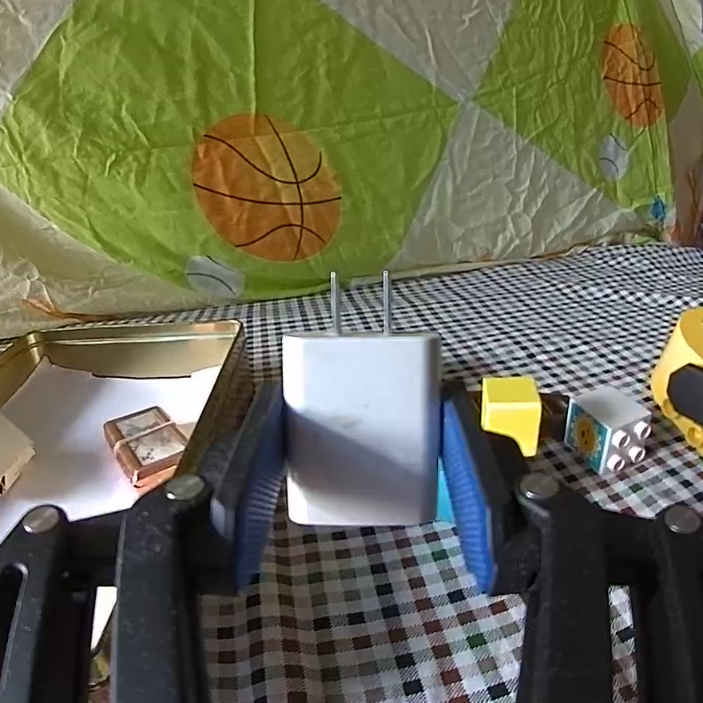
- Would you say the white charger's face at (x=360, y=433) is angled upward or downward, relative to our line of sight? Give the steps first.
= Normal (right, down, forward): (-0.06, 0.13, -0.99)
Result: down
